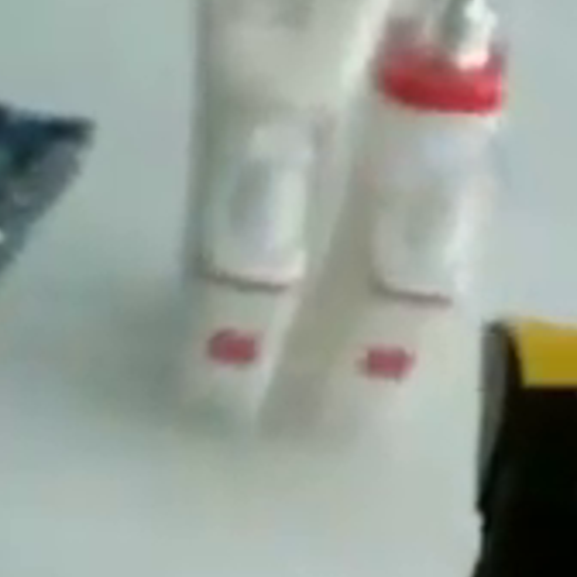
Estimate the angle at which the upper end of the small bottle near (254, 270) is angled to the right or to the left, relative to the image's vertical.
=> 12° to the right
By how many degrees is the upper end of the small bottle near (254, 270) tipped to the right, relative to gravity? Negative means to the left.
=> -2
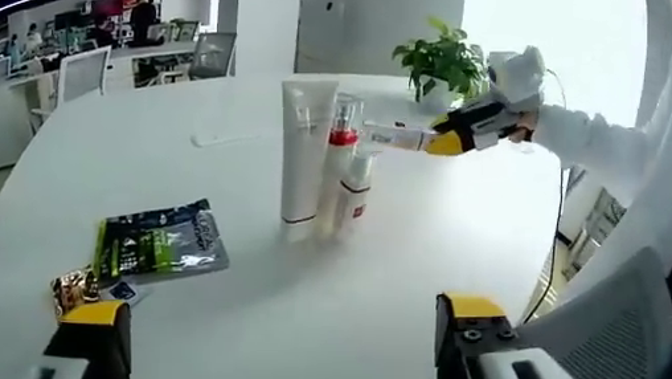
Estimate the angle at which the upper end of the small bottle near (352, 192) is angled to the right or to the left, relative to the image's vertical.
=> 17° to the right
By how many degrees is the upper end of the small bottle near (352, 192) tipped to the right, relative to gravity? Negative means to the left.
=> 3
